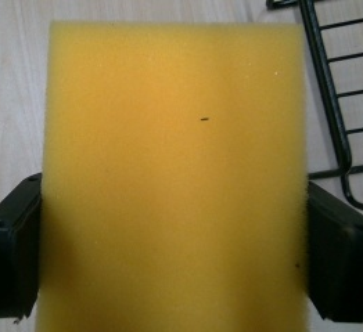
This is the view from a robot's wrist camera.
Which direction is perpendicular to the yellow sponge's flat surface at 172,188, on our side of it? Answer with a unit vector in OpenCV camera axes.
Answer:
(0.13, -0.01, -0.99)
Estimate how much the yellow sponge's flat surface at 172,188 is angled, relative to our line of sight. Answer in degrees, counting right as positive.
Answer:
6
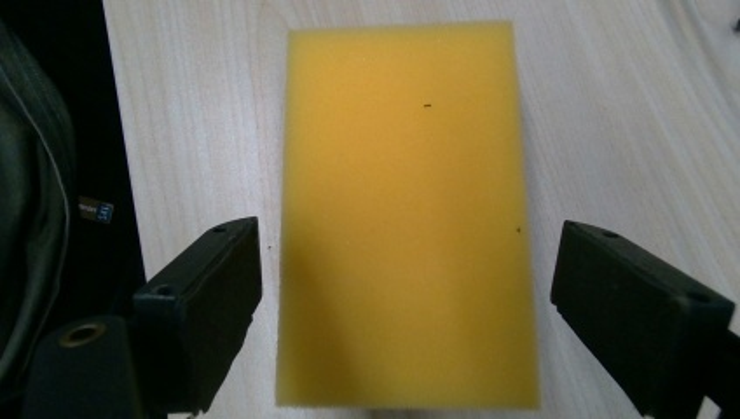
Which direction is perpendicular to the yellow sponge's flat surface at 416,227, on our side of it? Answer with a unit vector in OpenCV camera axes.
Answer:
(-0.07, -0.16, -0.98)
